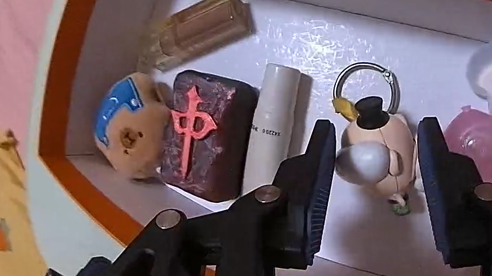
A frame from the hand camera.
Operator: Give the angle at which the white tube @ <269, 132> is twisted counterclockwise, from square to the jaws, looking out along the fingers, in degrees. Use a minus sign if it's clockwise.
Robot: -16
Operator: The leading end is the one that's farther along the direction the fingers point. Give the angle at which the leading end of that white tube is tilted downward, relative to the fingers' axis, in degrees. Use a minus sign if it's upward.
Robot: -62
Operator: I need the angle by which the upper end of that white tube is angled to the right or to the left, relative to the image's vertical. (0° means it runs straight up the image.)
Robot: 15° right
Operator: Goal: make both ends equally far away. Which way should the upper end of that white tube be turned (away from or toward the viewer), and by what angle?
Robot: Turn it 7° away from the viewer
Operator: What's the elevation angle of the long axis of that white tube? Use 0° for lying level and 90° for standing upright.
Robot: 4°
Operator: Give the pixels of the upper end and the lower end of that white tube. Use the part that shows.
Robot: <287, 67> and <253, 197>
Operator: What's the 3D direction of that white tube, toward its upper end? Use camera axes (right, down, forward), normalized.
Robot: x=0.26, y=-0.95, z=-0.15
